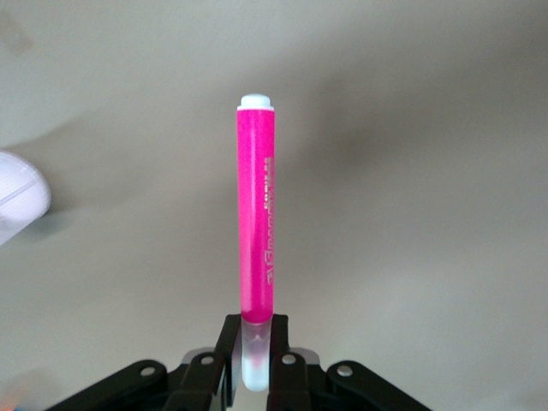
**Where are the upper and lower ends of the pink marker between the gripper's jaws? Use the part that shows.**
256,94 and 258,390

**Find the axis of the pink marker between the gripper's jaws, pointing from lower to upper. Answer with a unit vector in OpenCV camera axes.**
[0.01, -0.96, -0.27]

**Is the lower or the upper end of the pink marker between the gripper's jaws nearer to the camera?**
Upper

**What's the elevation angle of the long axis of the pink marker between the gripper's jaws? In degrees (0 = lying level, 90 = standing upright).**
14 degrees

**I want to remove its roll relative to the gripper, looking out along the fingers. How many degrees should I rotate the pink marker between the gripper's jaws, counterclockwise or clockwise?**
Turn it CCW by 2 degrees

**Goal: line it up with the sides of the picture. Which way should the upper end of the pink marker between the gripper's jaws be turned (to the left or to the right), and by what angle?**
0 degrees

